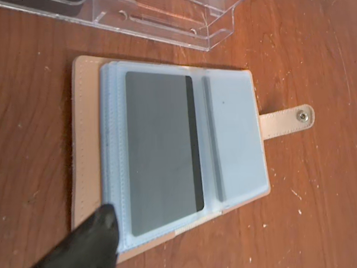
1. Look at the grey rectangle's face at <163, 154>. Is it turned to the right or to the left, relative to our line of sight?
right
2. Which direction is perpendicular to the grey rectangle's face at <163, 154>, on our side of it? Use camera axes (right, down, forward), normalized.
[0.64, -0.13, -0.75]
